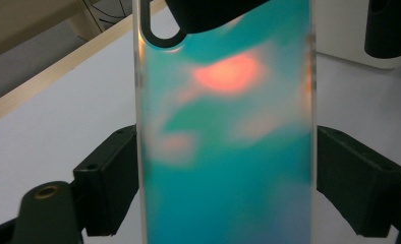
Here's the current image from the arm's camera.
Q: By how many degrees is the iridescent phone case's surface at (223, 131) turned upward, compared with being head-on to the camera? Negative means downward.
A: -5
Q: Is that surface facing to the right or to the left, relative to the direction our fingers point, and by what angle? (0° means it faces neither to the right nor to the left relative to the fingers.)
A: right by 1 degree
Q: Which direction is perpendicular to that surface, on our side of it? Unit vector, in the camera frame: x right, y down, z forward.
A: [-0.01, 0.04, -1.00]
